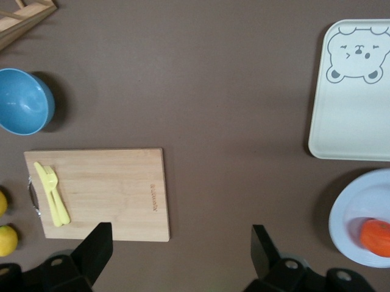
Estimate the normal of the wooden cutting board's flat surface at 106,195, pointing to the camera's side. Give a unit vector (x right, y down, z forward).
(-0.09, 0.26, -0.96)
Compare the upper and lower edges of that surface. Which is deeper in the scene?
Lower.
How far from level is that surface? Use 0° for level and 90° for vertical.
1°.
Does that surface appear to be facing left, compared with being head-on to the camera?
Yes.
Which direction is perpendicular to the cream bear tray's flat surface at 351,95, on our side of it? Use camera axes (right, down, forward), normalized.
(-0.09, 0.26, -0.96)
